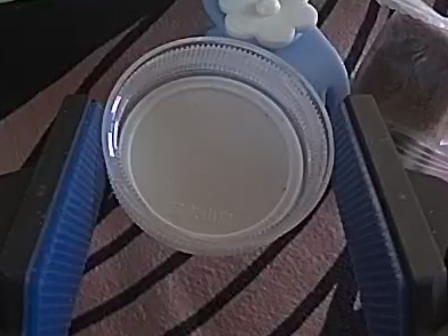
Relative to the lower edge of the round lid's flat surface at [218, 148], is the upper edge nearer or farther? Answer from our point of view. Farther
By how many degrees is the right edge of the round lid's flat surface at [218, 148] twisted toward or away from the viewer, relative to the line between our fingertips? Away from the viewer by 8 deg
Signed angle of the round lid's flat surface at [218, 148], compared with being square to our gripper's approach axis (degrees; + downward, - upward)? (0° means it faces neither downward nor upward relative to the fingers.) -42
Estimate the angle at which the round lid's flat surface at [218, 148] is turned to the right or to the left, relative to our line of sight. To the right by 9 deg
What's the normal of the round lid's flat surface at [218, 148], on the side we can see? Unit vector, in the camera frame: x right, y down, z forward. x=0.16, y=-0.14, z=-0.98
